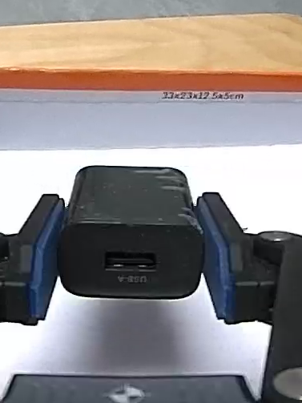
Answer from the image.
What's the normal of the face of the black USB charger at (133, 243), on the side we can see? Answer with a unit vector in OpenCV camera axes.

x=-0.01, y=0.33, z=-0.95

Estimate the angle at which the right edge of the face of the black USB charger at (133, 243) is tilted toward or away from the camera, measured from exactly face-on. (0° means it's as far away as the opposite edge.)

2 degrees toward

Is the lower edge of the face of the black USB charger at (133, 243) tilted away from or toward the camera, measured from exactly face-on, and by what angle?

23 degrees away

